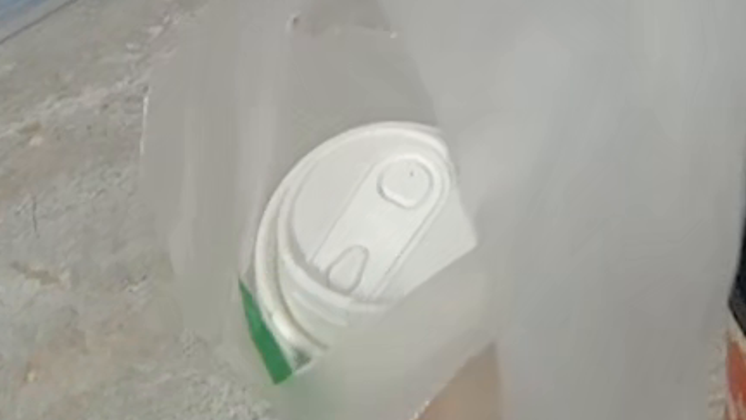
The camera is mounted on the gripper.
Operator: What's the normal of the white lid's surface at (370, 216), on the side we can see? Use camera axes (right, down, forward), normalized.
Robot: (-0.11, -0.50, -0.86)
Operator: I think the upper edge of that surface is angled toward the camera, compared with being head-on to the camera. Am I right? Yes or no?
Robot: No.
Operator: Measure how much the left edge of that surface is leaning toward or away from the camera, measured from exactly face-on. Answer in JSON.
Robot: {"direction": "away", "degrees": 7}
